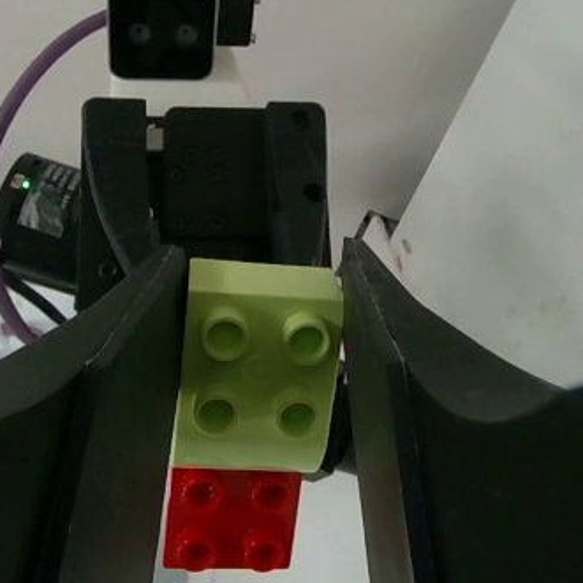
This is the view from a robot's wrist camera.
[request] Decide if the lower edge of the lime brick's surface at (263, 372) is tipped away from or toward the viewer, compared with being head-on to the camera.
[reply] away
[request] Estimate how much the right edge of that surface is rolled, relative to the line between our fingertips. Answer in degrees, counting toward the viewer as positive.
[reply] -5
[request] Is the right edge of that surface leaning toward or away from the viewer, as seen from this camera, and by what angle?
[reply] 3 degrees away
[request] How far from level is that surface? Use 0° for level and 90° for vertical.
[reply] 88 degrees
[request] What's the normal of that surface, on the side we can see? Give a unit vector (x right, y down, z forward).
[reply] (0.08, 0.38, -0.92)
